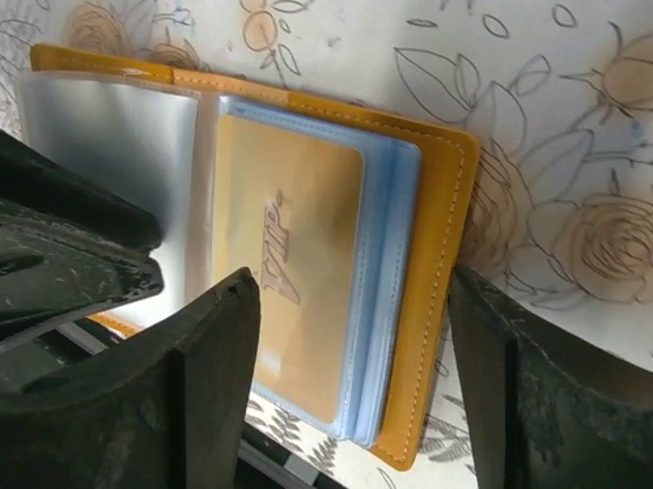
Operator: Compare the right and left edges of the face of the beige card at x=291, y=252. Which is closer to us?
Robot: Right
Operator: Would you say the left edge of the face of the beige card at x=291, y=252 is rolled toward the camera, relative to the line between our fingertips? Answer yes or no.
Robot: No
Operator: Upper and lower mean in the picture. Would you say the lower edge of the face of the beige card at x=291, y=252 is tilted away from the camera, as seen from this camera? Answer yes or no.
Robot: Yes
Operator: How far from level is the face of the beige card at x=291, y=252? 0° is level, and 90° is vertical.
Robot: 1 degree
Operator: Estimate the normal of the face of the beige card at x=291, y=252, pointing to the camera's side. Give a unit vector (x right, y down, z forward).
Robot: x=-0.56, y=0.25, z=-0.79
